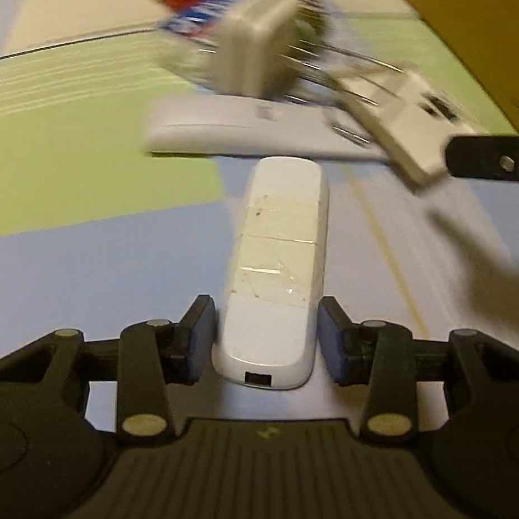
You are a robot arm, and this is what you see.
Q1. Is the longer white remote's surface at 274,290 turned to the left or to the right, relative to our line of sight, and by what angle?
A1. to the right by 3°

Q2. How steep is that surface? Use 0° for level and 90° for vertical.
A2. 7°

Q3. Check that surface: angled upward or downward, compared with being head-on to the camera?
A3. upward

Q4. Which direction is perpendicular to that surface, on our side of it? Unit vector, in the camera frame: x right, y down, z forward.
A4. (0.01, -0.52, -0.85)

